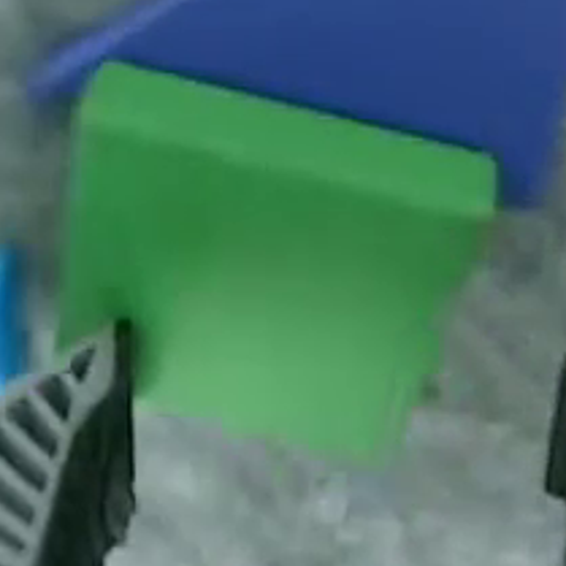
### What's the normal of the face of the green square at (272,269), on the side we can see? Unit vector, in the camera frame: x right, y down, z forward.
[-0.11, 0.56, -0.82]

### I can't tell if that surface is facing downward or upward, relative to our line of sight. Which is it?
Down

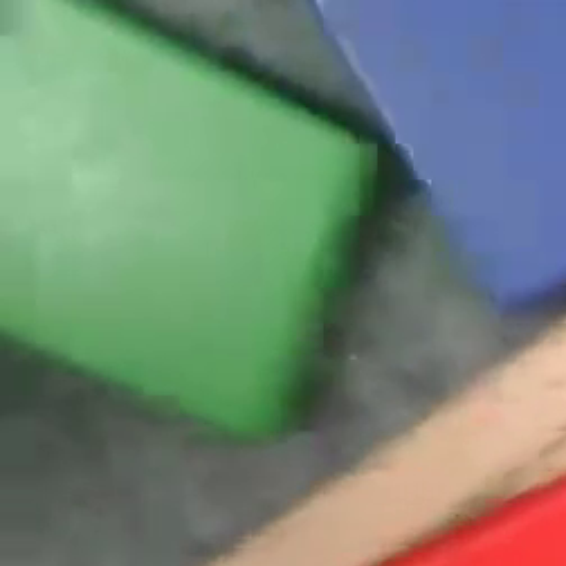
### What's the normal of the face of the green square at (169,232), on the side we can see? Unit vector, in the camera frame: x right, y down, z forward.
[-0.30, 0.10, -0.95]

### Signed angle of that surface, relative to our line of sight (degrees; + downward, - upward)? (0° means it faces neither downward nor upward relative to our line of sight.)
4

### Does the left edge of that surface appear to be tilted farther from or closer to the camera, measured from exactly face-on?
Farther

